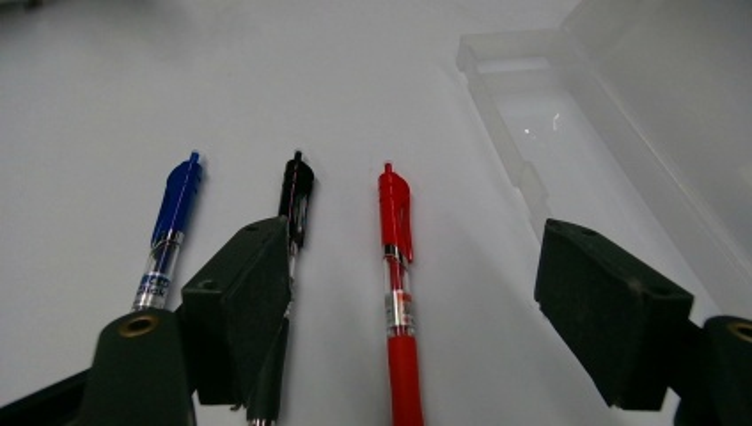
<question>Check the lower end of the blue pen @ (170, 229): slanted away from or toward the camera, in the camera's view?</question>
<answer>Toward.</answer>
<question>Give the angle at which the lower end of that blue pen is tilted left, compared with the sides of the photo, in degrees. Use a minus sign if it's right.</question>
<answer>16</answer>
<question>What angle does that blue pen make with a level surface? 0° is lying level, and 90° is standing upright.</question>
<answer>1 deg.</answer>
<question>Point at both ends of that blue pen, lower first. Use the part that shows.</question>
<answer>(147, 311) and (191, 151)</answer>
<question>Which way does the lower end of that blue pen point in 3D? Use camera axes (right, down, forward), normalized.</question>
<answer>x=0.07, y=0.82, z=-0.57</answer>
